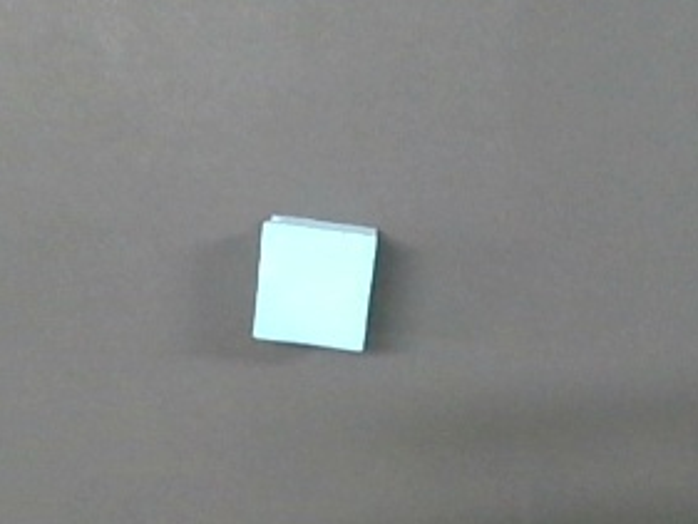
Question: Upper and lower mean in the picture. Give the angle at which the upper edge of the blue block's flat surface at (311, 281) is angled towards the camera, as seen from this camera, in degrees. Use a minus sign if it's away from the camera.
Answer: 5

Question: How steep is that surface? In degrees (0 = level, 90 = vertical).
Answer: 3°.

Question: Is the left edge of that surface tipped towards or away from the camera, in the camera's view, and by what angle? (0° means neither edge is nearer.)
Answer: 6° away.

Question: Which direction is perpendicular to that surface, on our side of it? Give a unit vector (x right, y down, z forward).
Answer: (-0.06, 0.07, -1.00)

